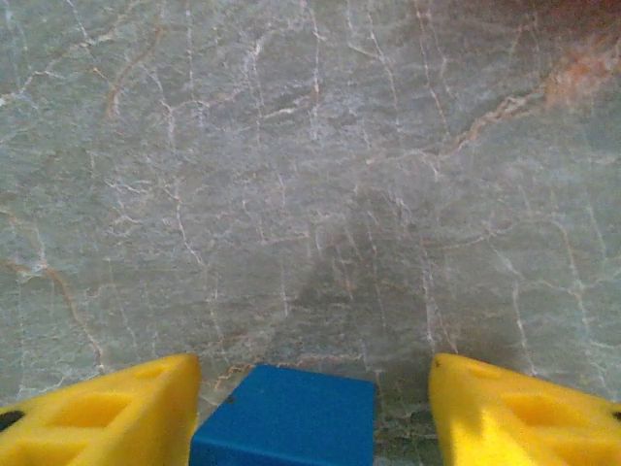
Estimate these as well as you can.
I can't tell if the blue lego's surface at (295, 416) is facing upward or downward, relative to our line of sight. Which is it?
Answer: Up.
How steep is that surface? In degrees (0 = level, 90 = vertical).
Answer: 89 degrees.
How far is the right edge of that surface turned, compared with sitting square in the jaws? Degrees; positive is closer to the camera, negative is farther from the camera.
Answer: -5
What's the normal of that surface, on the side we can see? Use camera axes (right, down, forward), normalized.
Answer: [0.09, -1.00, -0.03]
